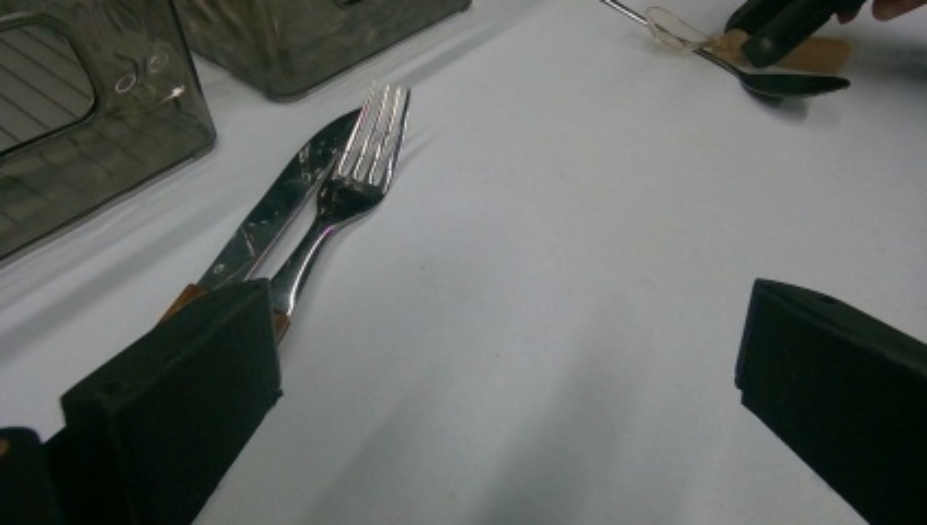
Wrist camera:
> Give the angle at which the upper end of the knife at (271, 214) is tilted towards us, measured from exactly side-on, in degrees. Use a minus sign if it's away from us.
-37
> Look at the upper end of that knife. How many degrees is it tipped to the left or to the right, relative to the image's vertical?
Right by 39 degrees.
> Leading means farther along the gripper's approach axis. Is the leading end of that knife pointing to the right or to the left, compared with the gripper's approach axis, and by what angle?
Right by 18 degrees.
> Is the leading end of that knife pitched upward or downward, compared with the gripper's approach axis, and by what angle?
Up by 31 degrees.
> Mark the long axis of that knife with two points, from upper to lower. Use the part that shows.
(357, 108) and (178, 329)
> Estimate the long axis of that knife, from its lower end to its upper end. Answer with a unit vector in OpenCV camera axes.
[0.27, -0.72, 0.64]
